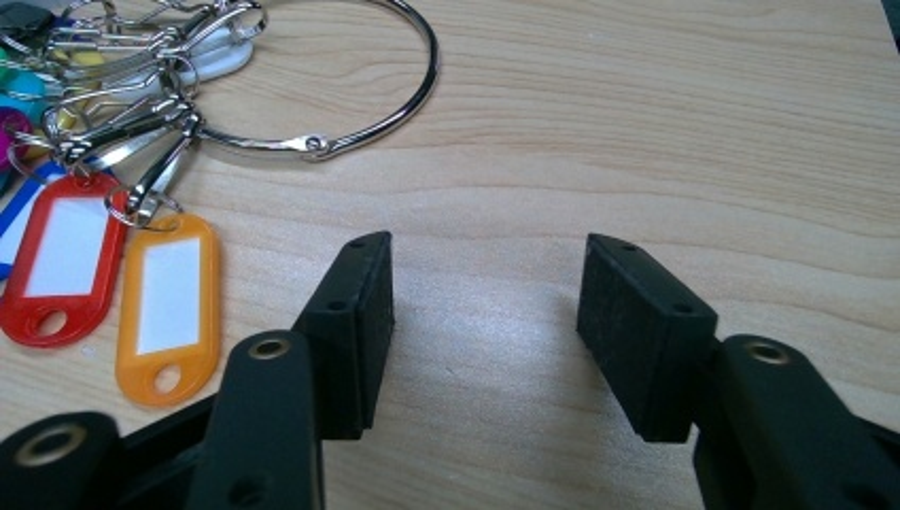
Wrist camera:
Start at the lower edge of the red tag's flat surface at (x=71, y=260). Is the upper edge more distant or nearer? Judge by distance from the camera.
More distant
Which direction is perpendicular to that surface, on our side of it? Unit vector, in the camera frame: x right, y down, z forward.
x=0.07, y=-0.45, z=-0.89
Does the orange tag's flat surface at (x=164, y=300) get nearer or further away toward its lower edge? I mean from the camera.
Nearer
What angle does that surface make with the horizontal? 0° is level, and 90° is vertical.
0 degrees
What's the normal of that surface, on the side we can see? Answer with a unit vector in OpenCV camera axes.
x=0.02, y=-0.47, z=-0.88
